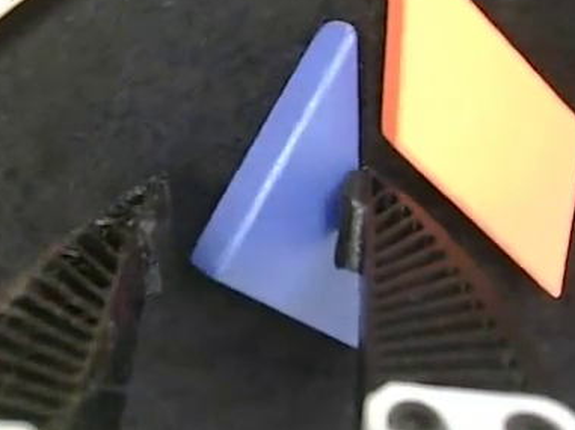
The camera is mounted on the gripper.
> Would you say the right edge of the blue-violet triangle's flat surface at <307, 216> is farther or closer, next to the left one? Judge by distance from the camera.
farther
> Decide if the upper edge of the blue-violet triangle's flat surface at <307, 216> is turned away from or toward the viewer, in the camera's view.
toward the viewer
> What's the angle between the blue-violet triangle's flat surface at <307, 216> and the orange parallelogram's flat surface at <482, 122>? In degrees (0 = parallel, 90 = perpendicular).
10 deg
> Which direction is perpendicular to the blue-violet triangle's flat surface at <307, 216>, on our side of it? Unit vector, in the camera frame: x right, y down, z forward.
x=0.47, y=0.45, z=-0.76
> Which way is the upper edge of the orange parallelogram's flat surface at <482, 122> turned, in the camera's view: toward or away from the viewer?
toward the viewer
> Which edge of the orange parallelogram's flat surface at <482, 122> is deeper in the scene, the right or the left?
the right edge
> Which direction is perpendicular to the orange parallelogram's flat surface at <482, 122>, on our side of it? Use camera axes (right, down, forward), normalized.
x=0.34, y=0.38, z=-0.86
